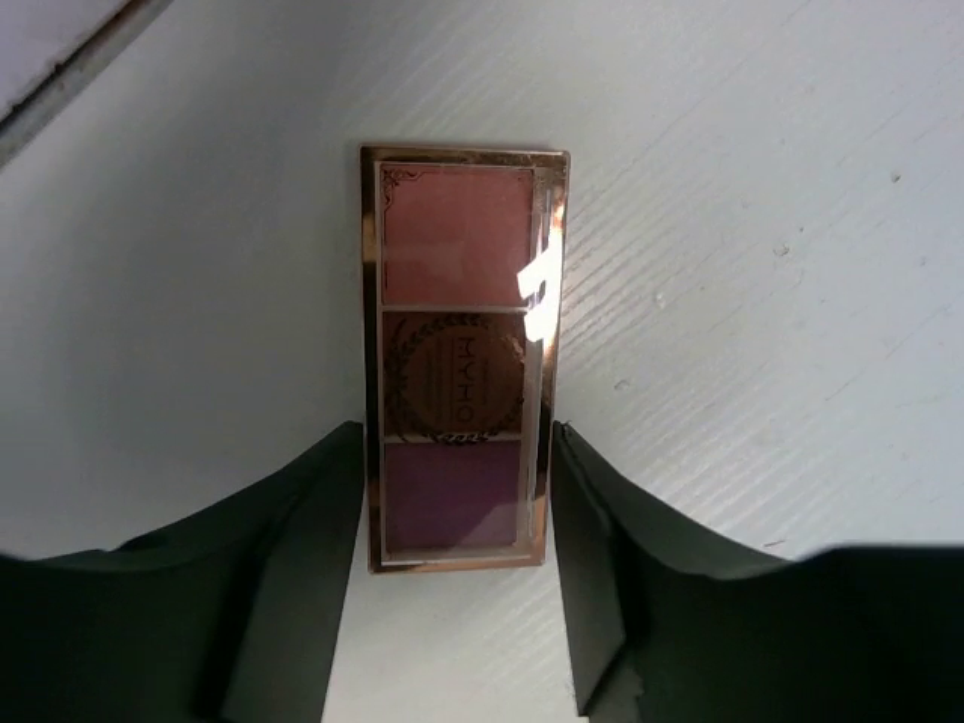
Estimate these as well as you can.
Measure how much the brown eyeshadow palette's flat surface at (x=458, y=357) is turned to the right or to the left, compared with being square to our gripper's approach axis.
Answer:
To the right by 10°
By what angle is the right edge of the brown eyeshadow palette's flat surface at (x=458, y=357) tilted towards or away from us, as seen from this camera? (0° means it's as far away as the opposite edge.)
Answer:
Away from us by 6°
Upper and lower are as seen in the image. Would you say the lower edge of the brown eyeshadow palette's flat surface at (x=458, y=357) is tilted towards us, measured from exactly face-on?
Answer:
No
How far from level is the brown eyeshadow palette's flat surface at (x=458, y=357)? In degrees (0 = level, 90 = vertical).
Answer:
1°
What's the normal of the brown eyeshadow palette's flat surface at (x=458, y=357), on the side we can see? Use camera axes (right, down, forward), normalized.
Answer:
x=0.14, y=0.24, z=-0.96
